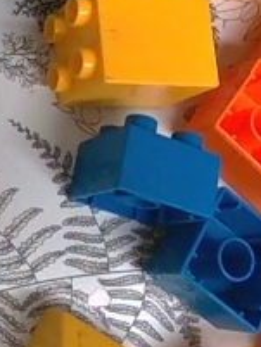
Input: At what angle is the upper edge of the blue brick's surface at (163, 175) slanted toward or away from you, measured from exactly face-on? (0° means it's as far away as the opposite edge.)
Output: 10 deg away from me
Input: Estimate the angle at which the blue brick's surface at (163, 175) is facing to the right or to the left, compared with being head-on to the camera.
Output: 33 deg to the right
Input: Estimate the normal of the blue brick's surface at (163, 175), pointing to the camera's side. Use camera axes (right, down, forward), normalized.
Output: [0.49, -0.15, -0.86]
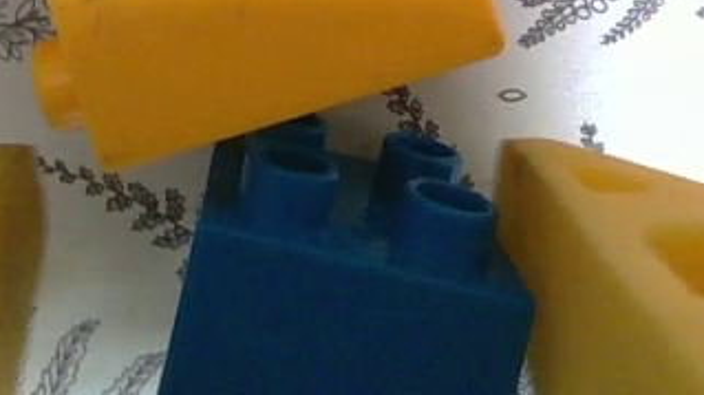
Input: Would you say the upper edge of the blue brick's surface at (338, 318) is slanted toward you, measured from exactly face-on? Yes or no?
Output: yes
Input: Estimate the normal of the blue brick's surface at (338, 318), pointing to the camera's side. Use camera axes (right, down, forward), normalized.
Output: [0.09, 0.35, -0.93]
